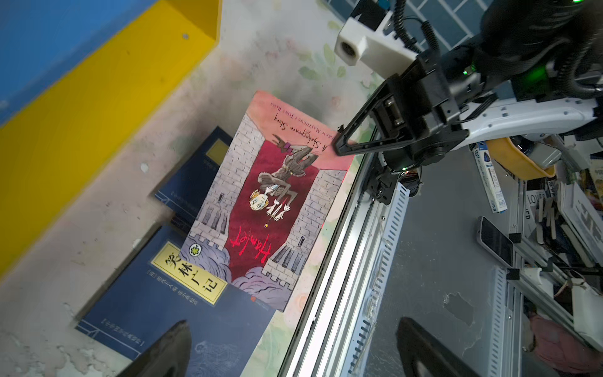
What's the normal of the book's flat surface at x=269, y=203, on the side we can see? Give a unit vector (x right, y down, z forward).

(0.04, -0.05, -1.00)

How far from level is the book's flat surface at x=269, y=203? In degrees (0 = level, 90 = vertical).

26 degrees

